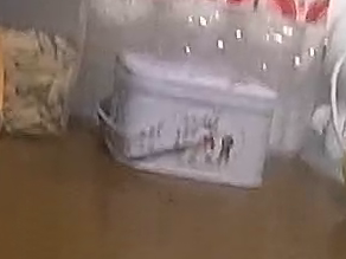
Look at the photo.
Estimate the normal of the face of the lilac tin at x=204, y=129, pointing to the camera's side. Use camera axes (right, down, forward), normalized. [0.27, 0.20, -0.94]
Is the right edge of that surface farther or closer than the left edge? Farther
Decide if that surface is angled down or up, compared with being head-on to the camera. Down
